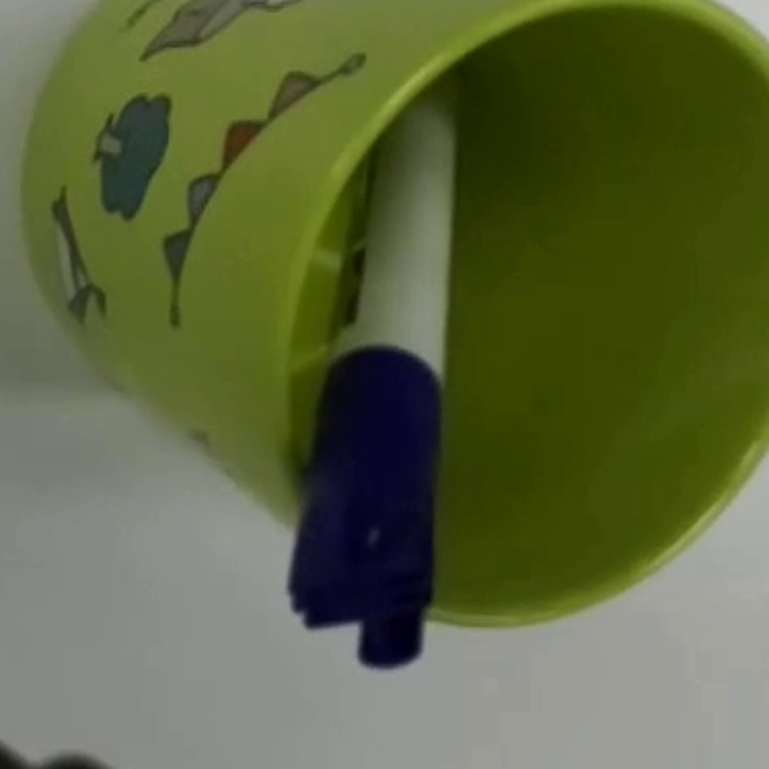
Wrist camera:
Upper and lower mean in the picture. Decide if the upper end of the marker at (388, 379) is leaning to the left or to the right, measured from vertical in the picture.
Right
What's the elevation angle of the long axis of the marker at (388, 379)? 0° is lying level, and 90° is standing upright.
50°
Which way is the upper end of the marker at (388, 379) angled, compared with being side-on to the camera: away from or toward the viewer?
Away
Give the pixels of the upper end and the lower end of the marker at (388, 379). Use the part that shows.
(430, 94) and (346, 663)
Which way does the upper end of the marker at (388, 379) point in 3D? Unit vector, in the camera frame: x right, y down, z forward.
(0.10, -0.65, 0.76)
